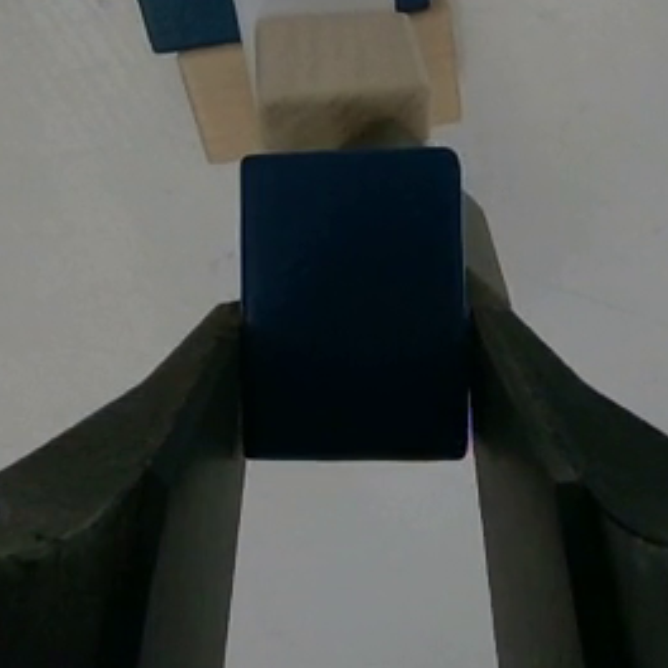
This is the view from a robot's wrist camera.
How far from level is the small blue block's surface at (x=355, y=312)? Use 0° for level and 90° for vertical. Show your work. Normal (right, down, forward): x=-0.08, y=0.02, z=-1.00
Up: x=0.07, y=0.71, z=-0.70
Result: 45 degrees.
